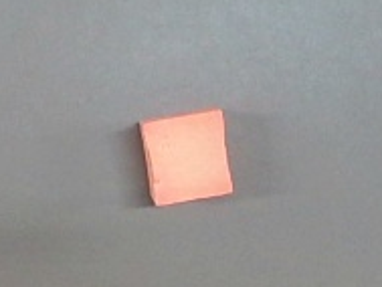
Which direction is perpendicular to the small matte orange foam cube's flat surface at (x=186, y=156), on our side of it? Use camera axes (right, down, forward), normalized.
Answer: (0.06, 0.05, -1.00)
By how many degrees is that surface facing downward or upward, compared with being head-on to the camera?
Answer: 4 degrees down.
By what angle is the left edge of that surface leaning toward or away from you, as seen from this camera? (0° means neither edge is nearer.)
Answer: 3 degrees toward.
